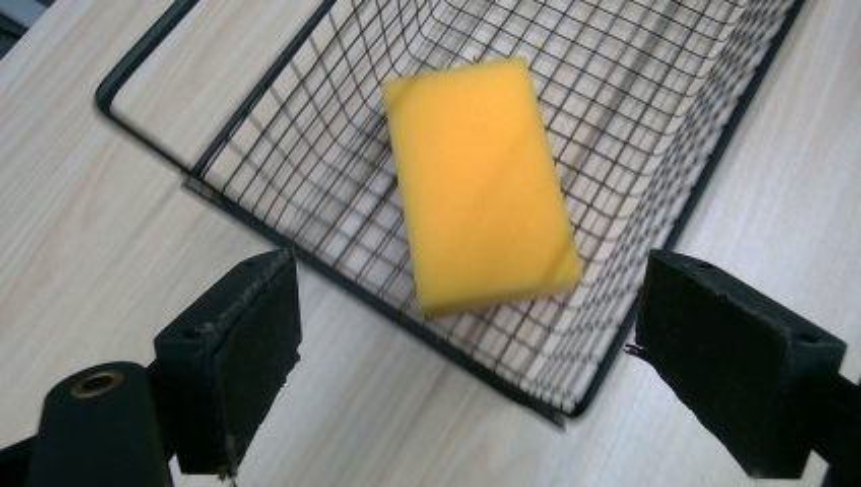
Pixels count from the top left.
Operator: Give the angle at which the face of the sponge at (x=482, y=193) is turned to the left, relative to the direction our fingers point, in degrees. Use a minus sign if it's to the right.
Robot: 3
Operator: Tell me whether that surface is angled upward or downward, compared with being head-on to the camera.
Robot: Up
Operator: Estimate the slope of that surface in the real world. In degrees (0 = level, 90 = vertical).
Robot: 0 deg
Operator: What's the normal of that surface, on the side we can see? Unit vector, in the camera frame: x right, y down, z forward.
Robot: (-0.05, -0.24, -0.97)
